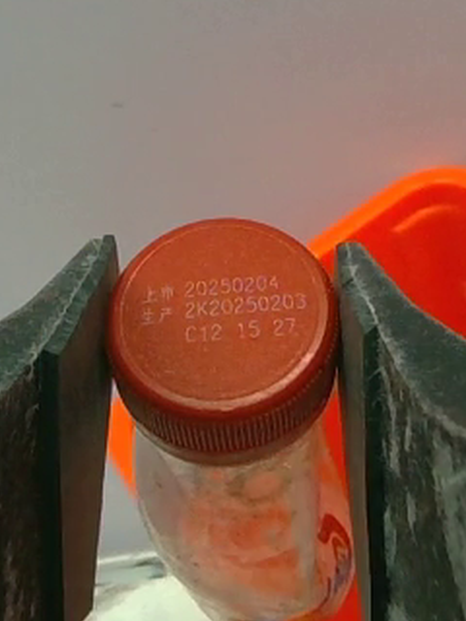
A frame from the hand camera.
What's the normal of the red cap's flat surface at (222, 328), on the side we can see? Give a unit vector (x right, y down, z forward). x=-0.07, y=-0.50, z=-0.86
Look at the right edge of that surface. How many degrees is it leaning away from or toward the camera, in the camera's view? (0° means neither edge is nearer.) 5° toward the camera
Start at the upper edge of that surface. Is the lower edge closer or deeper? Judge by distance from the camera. closer
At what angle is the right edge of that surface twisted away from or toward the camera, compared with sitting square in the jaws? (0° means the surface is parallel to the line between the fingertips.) 1° toward the camera
